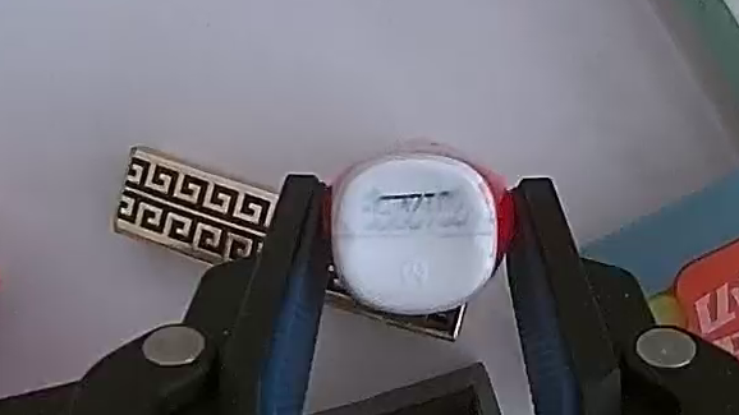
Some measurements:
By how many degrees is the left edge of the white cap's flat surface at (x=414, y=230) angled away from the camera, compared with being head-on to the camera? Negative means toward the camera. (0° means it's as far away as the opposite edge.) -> 1
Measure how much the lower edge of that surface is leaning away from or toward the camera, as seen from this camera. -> Away from the camera by 4°
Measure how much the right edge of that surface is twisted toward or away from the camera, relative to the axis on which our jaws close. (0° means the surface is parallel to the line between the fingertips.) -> Toward the camera by 2°
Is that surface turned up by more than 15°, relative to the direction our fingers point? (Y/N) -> Y
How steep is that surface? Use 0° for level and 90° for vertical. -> 5°
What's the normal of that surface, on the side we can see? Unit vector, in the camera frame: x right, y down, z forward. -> x=-0.08, y=0.03, z=-1.00
